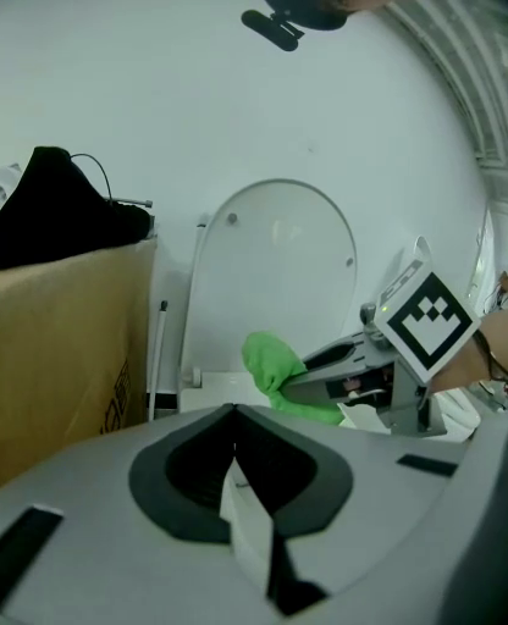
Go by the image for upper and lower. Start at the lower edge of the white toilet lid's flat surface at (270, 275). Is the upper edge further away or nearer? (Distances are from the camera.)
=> nearer
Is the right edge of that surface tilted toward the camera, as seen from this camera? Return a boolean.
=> false
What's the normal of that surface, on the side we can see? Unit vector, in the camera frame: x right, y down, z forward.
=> x=0.37, y=0.31, z=-0.87
